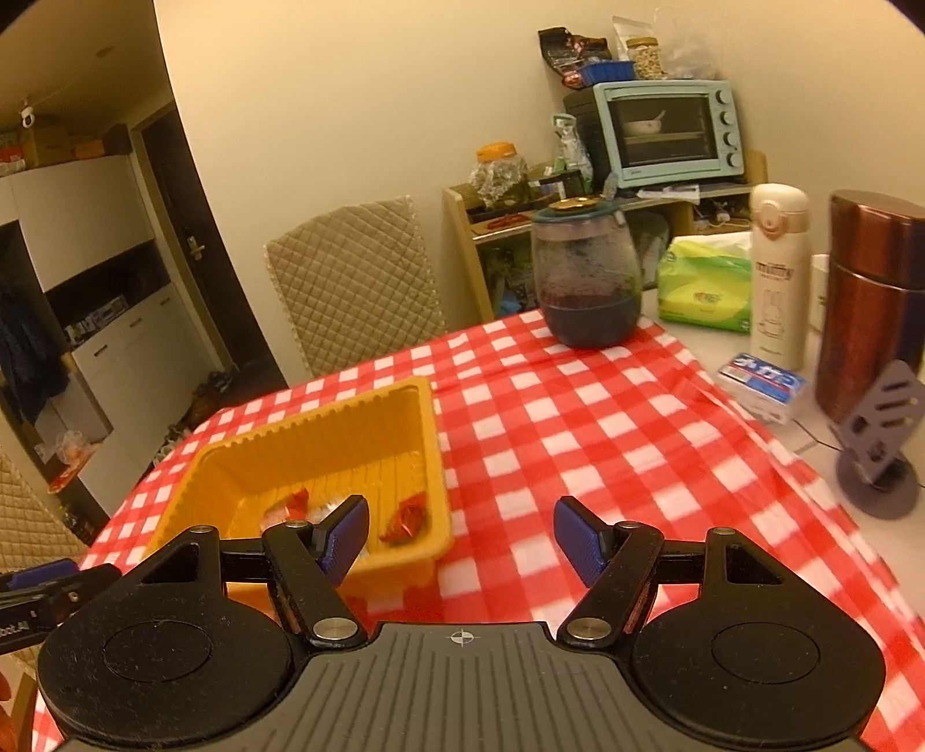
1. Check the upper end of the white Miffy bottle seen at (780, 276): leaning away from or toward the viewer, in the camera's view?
toward the viewer
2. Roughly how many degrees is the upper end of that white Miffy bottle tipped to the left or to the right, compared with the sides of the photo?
1 degree to the right
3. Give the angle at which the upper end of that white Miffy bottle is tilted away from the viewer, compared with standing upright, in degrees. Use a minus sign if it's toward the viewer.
0
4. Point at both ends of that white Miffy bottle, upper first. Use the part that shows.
(777, 184) and (774, 367)
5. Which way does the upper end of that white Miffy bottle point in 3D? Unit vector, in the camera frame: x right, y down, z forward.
[-0.27, -0.83, -0.48]
